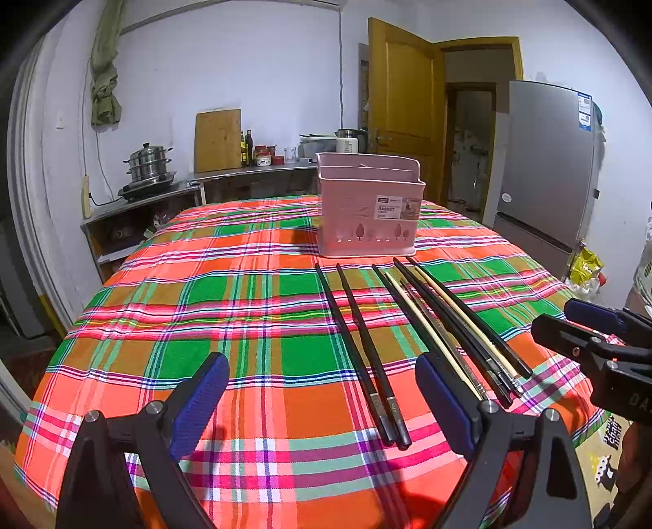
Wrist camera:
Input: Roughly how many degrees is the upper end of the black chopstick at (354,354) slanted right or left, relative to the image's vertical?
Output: left by 23 deg
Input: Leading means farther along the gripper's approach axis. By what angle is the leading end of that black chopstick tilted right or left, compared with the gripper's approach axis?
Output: left by 12 deg
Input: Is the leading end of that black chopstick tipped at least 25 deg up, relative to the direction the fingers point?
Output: no
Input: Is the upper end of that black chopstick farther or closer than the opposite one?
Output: farther
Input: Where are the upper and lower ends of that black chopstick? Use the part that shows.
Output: (315,263) and (392,445)
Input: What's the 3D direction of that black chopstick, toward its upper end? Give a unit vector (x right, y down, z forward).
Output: (-0.22, -0.46, 0.86)
